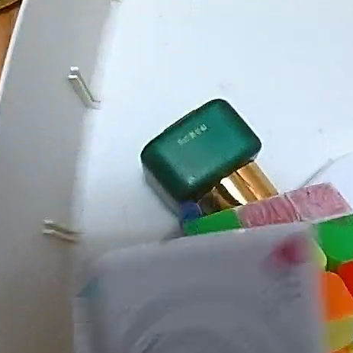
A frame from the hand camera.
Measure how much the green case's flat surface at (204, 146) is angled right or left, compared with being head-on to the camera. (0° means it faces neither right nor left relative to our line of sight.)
5 deg right
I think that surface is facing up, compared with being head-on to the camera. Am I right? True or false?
true
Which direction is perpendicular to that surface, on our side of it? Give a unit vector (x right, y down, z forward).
x=0.02, y=-0.24, z=-0.97
